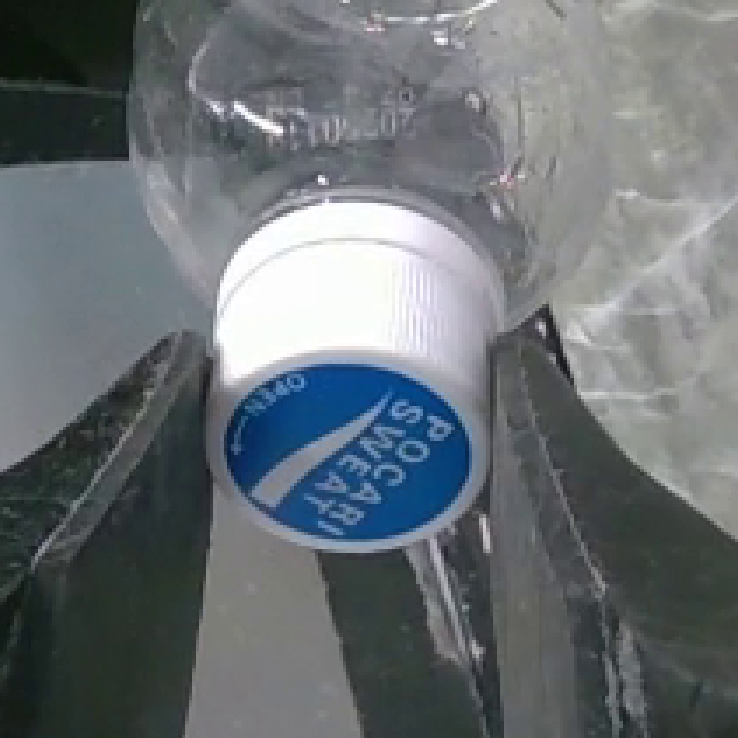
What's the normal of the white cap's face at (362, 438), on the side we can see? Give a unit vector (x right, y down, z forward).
[-0.09, 0.59, -0.80]
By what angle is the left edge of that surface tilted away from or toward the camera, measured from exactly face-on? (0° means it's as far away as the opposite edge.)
7 degrees away
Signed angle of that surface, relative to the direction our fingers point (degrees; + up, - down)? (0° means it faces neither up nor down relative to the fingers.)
21
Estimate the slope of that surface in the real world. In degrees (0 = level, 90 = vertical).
48 degrees
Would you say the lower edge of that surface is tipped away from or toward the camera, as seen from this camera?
away
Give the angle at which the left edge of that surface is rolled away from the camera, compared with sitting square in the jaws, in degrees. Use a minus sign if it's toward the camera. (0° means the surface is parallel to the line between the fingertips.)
3
